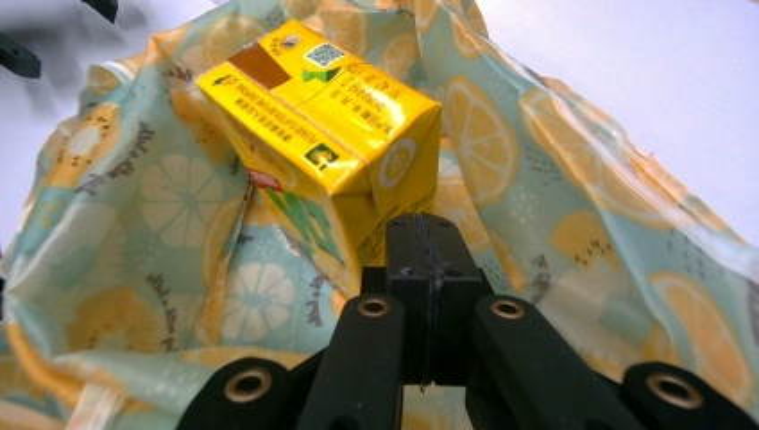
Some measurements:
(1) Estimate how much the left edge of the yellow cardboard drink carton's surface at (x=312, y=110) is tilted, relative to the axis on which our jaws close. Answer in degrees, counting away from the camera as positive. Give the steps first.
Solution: Normal (right, down, forward): [-0.08, -0.48, -0.87]
Line between the fingertips: [1.00, 0.01, 0.01]
Result: 5
